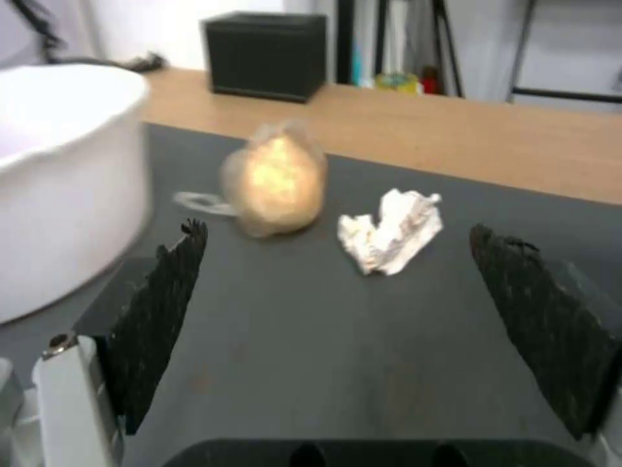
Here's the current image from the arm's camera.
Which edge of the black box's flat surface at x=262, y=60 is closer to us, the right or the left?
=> right
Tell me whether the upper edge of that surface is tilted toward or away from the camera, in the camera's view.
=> toward
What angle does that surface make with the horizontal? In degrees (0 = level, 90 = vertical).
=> 90 degrees
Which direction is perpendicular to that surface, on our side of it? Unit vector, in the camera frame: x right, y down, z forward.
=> (-0.32, 0.52, -0.79)
